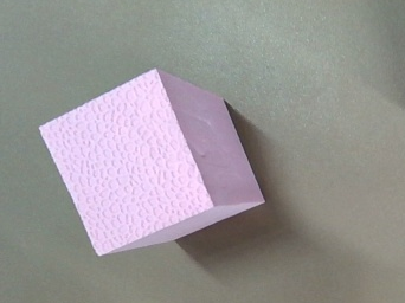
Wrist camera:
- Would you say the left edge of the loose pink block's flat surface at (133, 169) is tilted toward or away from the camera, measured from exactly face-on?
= Away from the camera.
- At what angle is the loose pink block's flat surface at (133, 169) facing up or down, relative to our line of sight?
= 2 degrees up.
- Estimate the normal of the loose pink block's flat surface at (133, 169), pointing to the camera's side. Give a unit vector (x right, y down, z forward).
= [-0.45, -0.07, -0.89]
